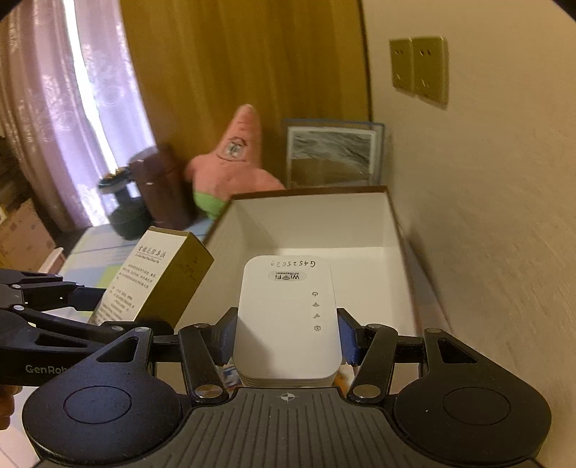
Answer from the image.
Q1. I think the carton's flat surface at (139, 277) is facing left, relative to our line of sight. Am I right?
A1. Yes.

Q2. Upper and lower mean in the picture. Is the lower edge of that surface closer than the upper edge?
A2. Yes.

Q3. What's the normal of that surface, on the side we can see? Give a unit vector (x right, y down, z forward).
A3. (-0.30, -0.62, -0.72)

